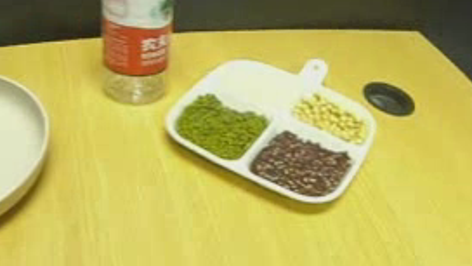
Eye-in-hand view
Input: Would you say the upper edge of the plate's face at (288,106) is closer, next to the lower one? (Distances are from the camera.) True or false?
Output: False.
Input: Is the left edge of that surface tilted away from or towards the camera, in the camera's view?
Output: Towards.
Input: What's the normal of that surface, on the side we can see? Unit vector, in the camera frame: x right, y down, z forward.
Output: x=0.12, y=-0.73, z=-0.68
